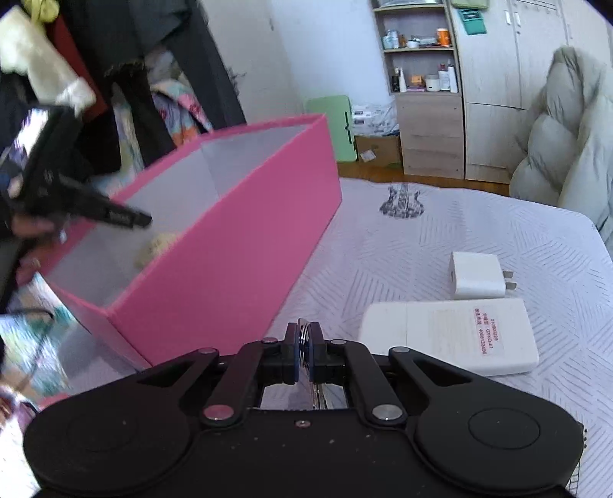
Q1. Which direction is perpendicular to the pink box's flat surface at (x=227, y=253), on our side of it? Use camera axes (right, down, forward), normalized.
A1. (0.89, 0.09, -0.44)

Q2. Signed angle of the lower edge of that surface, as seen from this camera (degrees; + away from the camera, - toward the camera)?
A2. 8

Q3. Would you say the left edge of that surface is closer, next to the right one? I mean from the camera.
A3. Yes

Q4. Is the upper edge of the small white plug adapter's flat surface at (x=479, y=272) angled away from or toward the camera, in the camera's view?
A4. Away

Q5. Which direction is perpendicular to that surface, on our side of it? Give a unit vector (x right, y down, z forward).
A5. (-0.20, -0.76, -0.62)

